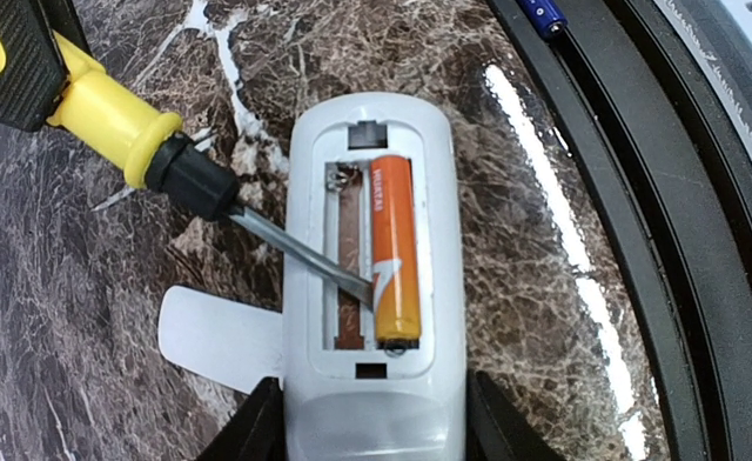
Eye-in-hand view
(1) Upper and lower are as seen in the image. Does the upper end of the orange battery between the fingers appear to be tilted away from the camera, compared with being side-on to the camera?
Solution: yes
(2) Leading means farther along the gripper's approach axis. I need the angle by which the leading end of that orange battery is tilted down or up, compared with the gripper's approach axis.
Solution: 41 deg up
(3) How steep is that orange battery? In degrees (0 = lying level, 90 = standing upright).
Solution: 7 deg
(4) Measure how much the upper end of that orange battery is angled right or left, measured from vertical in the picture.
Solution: 3 deg left
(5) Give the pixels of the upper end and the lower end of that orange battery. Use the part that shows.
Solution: (x=387, y=155) and (x=399, y=348)
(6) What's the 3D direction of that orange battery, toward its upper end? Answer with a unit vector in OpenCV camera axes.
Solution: x=-0.05, y=-0.95, z=0.30
